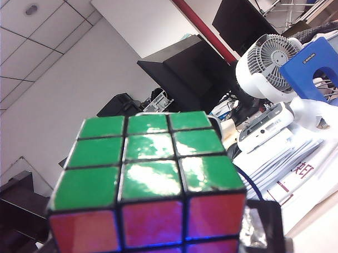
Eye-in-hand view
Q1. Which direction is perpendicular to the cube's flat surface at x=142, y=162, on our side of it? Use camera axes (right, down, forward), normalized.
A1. (-0.01, -0.87, -0.50)

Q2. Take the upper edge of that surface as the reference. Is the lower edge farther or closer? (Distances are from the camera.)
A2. Closer.

